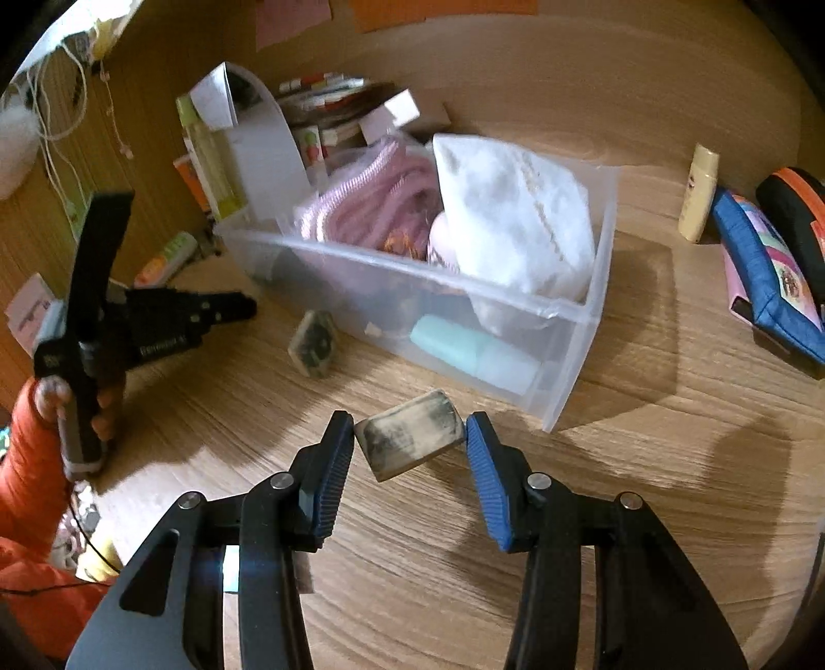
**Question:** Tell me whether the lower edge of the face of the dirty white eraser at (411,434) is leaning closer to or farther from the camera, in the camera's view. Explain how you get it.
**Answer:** Normal (right, down, forward): [-0.02, -0.58, -0.82]
Result: Closer.

